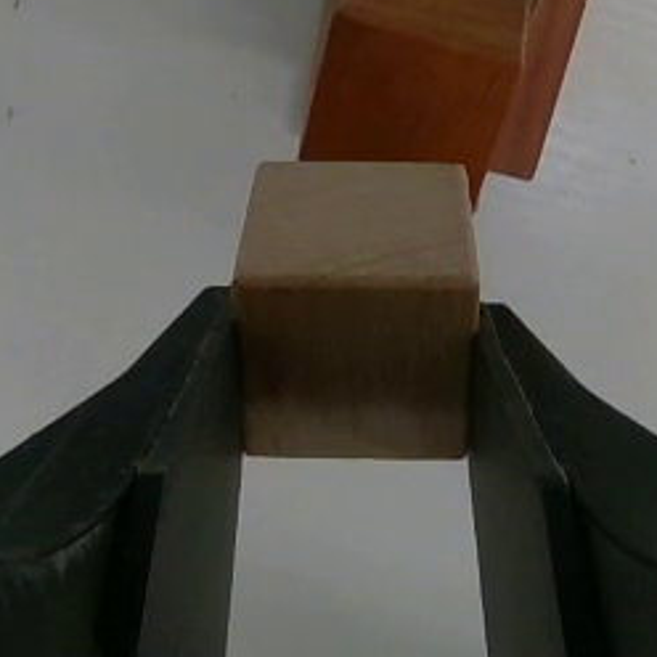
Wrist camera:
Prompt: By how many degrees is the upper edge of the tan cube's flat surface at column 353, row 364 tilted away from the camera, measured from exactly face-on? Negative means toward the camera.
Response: -37

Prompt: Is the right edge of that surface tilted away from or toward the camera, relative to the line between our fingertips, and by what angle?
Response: 1° toward

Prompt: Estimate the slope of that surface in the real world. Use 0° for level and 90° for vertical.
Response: 10°

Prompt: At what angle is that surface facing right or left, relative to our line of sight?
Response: 2° left

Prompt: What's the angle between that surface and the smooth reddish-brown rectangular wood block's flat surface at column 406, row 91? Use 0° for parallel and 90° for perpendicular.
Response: 11°

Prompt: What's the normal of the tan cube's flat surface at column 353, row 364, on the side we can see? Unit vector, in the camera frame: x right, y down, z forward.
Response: x=-0.05, y=0.57, z=-0.82

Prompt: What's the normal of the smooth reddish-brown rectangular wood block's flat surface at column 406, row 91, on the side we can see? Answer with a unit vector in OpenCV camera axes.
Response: x=-0.23, y=0.60, z=-0.77

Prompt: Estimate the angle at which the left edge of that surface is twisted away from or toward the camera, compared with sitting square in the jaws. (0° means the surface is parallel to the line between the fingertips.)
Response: 12° away

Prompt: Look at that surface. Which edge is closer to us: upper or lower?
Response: upper

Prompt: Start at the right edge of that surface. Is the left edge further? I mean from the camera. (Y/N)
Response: Y

